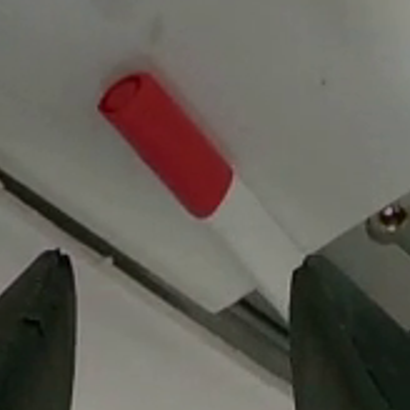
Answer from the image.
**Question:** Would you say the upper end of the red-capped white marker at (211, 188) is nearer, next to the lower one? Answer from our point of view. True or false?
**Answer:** True

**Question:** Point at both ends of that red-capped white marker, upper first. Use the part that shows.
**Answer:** (119, 79) and (305, 299)

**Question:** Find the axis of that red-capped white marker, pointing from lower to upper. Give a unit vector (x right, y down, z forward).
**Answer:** [-0.49, -0.56, -0.67]

